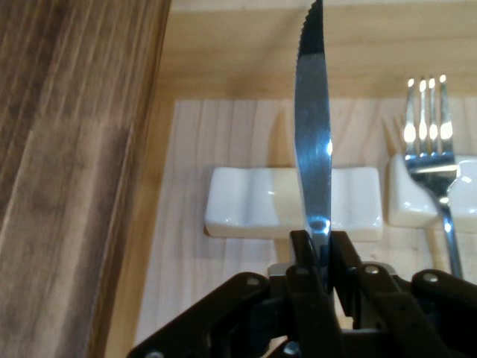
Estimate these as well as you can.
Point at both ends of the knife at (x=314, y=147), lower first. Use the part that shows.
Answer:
(x=320, y=285) and (x=309, y=1)
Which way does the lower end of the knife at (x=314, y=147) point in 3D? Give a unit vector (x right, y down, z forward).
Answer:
(0.05, 1.00, 0.05)
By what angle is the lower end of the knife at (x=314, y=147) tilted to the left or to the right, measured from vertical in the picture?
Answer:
2° right.
